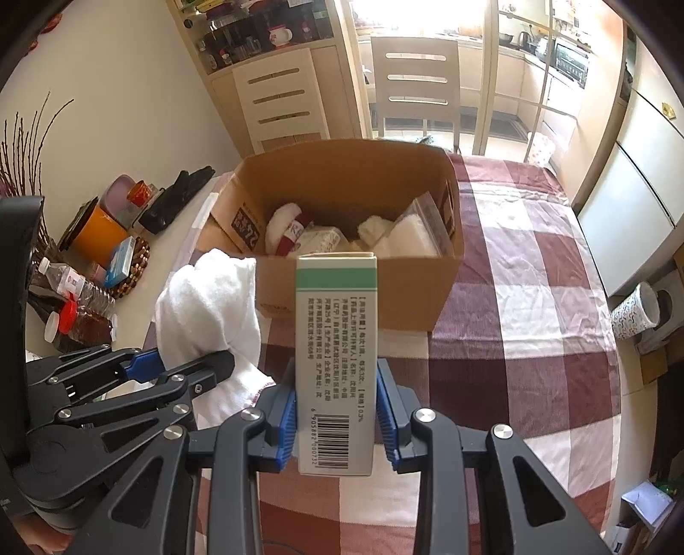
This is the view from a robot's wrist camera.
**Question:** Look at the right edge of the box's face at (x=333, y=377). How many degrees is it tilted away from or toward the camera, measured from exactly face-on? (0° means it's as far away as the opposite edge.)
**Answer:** Toward by 5°.

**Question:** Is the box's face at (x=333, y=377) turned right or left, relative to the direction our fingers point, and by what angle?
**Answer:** Left by 4°.

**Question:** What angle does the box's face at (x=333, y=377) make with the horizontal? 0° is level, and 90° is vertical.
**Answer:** 24°.

